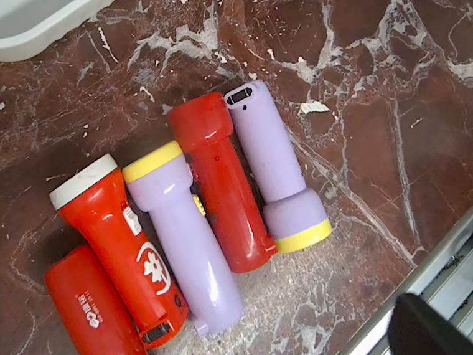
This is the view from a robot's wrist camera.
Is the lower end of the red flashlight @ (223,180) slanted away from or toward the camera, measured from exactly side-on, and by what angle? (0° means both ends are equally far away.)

away by 8°

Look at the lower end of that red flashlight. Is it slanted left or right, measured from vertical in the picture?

right

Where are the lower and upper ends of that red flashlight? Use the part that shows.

(253,270) and (195,99)

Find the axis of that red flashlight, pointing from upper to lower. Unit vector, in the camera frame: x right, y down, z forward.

(0.33, 0.93, 0.13)

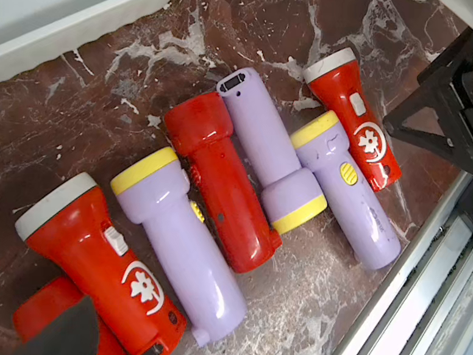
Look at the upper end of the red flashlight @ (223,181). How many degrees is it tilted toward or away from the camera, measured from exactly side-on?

toward by 4°

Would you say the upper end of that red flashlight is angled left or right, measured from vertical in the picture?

left

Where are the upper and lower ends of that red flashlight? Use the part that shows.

(187,101) and (260,265)

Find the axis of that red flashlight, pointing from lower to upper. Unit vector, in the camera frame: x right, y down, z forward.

(-0.44, -0.89, -0.07)

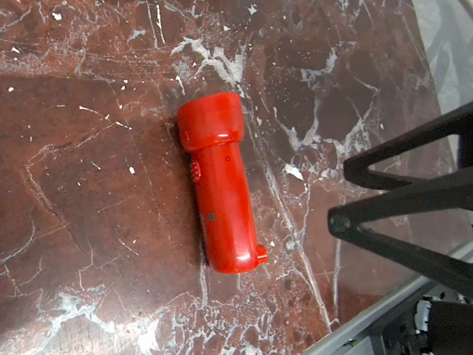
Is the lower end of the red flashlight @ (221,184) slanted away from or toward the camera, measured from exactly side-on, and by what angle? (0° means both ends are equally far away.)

away by 4°

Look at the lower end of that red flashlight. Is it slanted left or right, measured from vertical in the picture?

right

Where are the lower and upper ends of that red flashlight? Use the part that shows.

(234,273) and (207,96)

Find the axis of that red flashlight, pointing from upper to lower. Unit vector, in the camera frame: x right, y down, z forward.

(0.16, 0.99, 0.06)

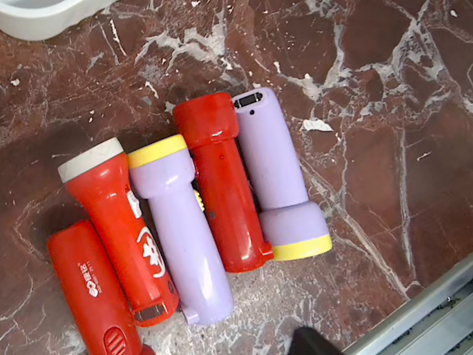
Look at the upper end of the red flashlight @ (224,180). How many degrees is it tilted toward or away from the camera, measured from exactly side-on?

toward by 5°

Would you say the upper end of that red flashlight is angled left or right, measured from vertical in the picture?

left

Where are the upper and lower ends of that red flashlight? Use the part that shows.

(202,96) and (247,271)

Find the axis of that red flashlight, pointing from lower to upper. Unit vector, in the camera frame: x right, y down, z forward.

(-0.24, -0.97, -0.08)

